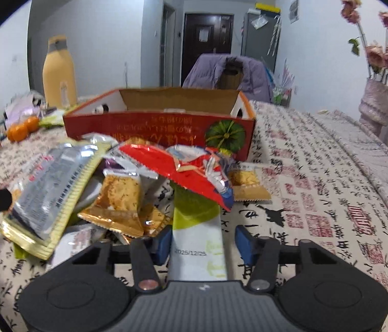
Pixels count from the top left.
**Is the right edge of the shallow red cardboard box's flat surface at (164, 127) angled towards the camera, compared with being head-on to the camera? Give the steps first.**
Normal (right, down, forward): x=-0.12, y=0.58, z=-0.81
Result: yes

